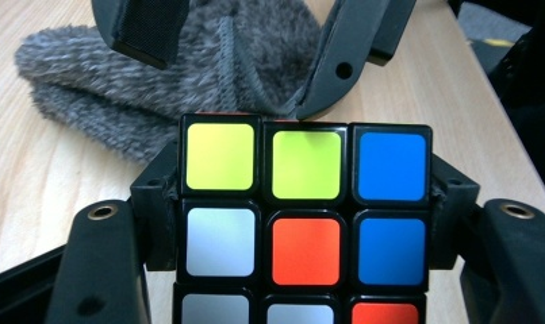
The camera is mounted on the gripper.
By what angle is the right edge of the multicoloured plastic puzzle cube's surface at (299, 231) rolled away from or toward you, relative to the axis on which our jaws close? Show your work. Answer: Normal (right, down, forward): (0.02, -0.08, -1.00)
Line between the fingertips: (1.00, 0.00, 0.01)
Result: Away by 1 deg.
